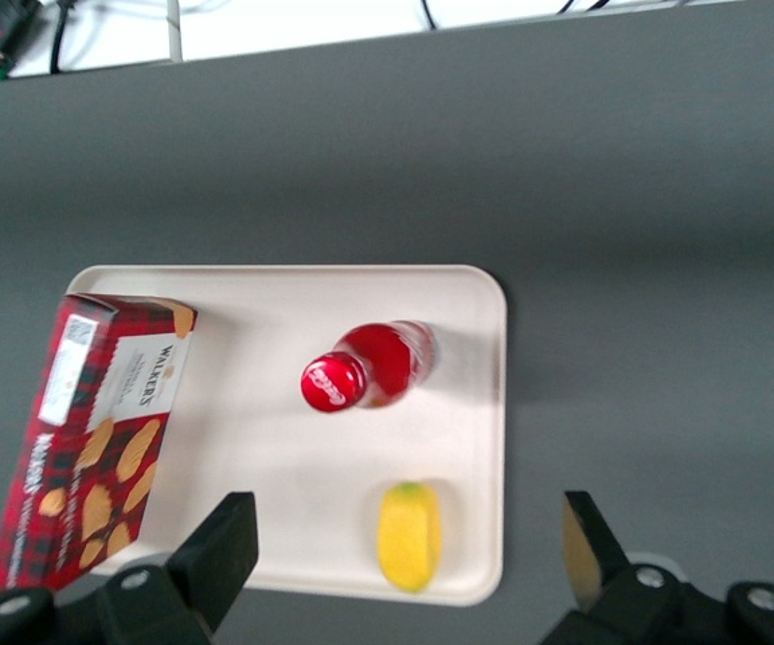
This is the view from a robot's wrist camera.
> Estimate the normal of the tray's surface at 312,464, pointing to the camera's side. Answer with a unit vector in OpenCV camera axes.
[-0.22, -0.01, -0.98]
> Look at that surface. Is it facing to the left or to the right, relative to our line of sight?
left
